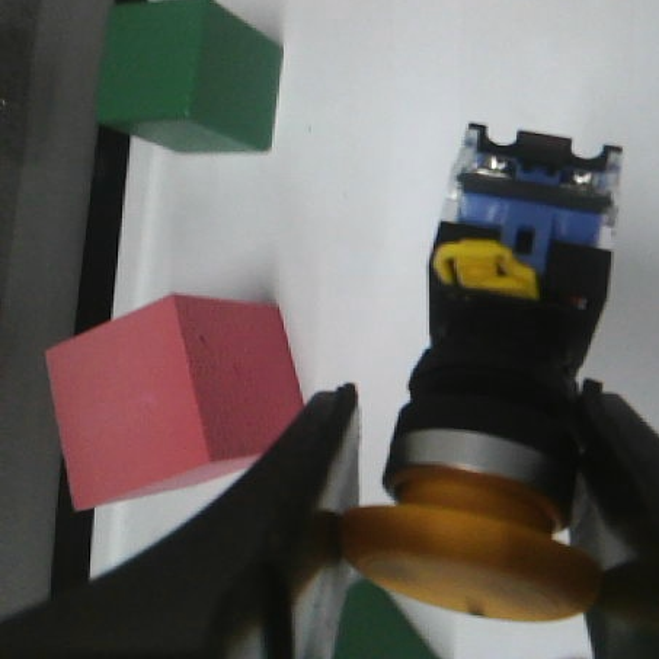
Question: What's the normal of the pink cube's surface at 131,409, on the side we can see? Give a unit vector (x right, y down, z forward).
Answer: [-0.52, -0.05, -0.85]

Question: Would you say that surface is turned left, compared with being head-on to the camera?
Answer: yep

